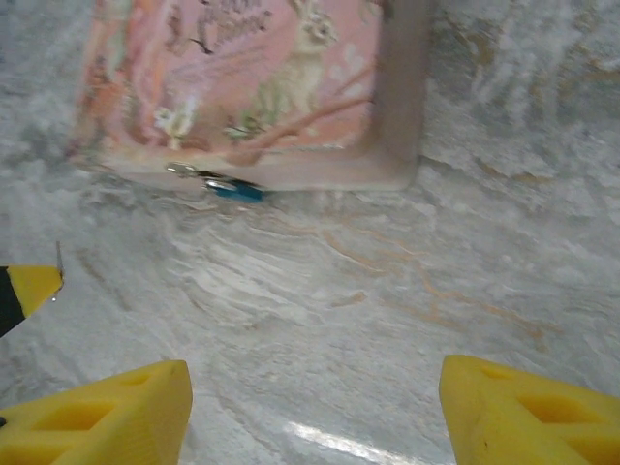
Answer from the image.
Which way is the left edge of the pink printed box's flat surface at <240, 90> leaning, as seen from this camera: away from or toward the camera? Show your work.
Normal (right, down, forward): (-0.52, -0.13, -0.85)
Result: Away.
